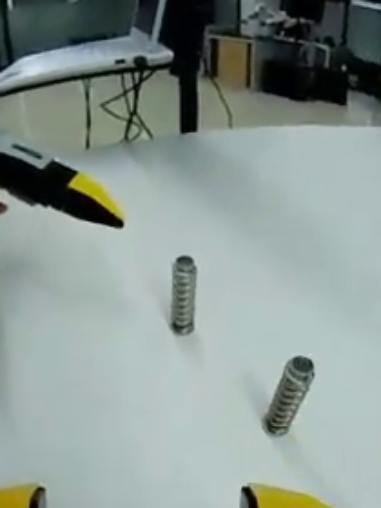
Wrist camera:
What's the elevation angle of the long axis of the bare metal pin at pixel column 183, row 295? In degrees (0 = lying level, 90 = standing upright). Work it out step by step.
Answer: Ends: lower column 181, row 334; upper column 185, row 256
Axis, upper to lower (right, down, forward): (-0.04, 0.85, 0.53)
Up: (0.04, -0.83, -0.56)
Result: 88 degrees
